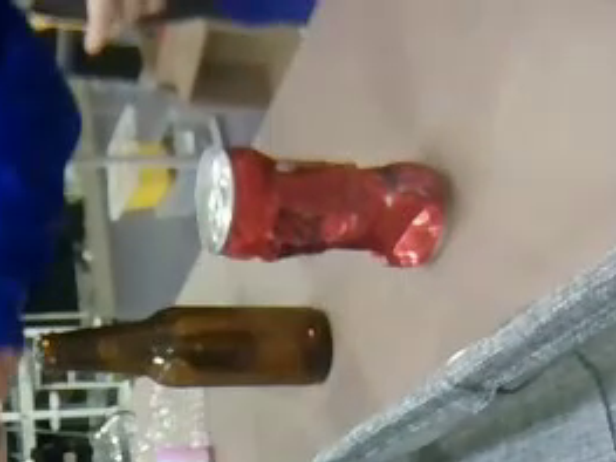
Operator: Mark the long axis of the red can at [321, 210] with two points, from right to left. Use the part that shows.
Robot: [445, 218] and [197, 208]
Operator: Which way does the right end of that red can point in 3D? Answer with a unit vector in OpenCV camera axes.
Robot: x=0.85, y=0.00, z=0.53
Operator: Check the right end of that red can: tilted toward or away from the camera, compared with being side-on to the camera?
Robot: away
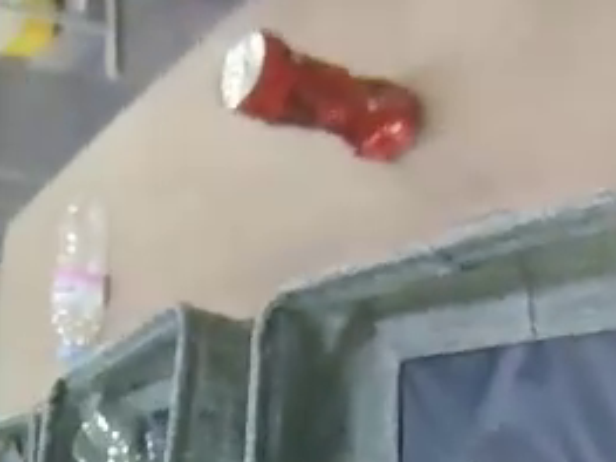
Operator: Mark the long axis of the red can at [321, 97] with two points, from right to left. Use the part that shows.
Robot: [417, 135] and [223, 63]
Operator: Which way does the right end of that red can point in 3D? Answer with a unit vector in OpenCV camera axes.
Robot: x=0.73, y=0.17, z=0.66
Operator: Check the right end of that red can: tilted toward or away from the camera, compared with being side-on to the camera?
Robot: away
